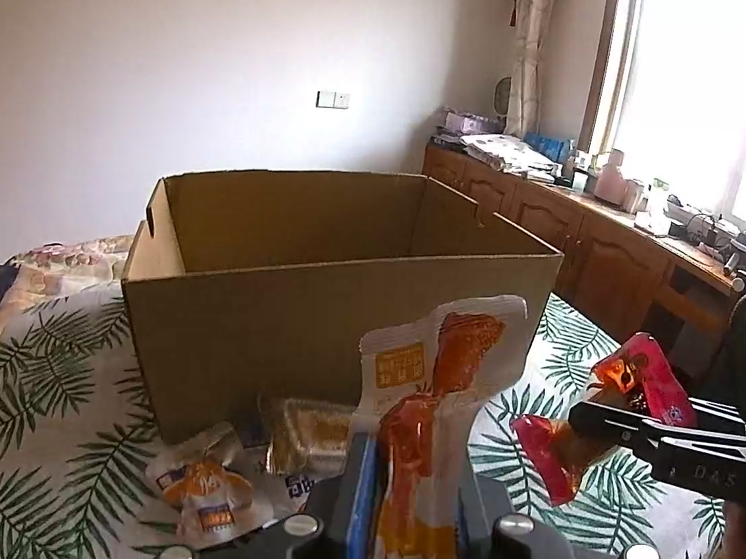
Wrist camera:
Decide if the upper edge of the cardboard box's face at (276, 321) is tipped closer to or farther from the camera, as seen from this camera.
Closer to the camera.
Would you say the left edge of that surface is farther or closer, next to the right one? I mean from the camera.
Closer.
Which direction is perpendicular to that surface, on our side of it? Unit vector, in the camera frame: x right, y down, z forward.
(0.37, 0.48, -0.80)
